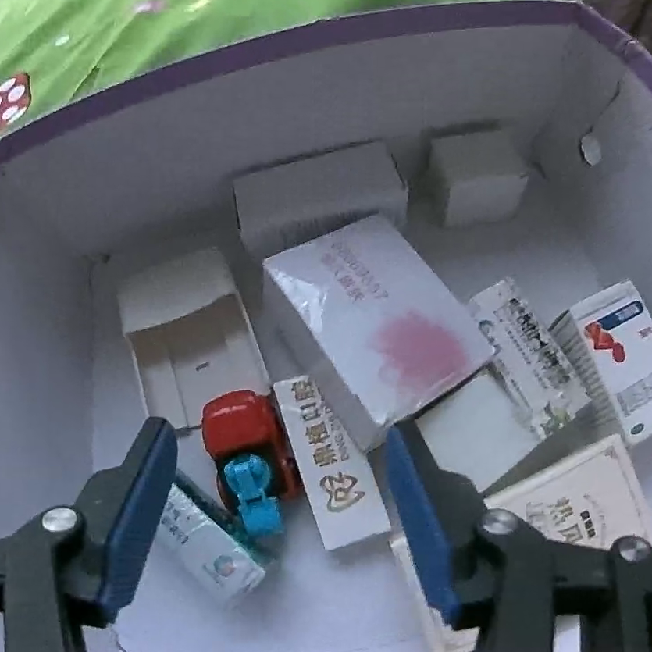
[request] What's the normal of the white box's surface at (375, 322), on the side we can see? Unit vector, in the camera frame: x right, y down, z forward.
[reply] [0.11, -0.49, -0.86]
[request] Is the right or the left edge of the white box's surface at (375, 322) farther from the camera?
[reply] the right edge
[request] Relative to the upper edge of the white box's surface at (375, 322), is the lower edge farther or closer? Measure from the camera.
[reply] closer
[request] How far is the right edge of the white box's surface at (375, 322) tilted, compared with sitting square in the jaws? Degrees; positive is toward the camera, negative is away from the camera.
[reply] -1
